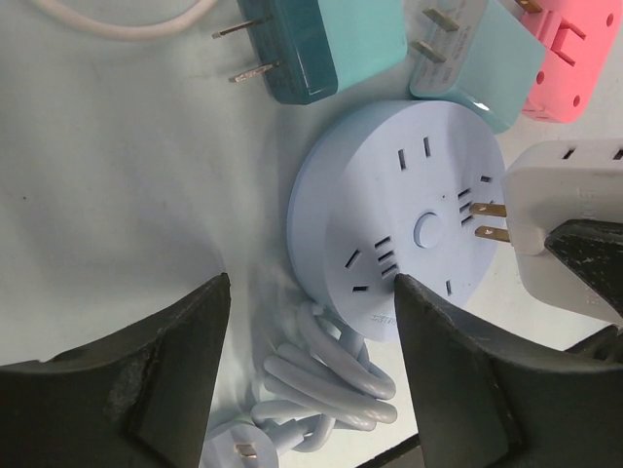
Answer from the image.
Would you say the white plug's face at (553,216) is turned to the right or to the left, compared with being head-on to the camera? left
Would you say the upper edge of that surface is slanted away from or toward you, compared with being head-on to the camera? toward
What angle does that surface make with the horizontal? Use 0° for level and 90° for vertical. 77°
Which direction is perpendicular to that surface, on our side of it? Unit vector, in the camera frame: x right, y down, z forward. x=-0.70, y=0.55, z=-0.45
